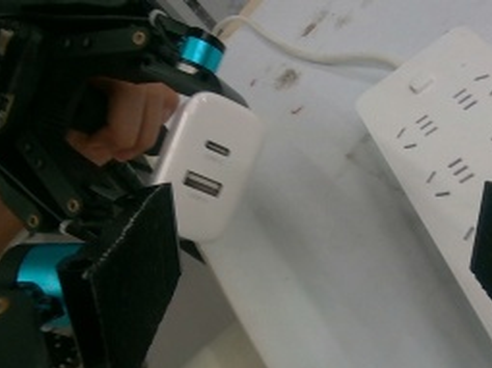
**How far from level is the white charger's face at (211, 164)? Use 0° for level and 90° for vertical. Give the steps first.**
Normal (right, down, forward): x=0.16, y=0.13, z=-0.98
Up: x=-0.63, y=-0.51, z=-0.58
Result: 67°

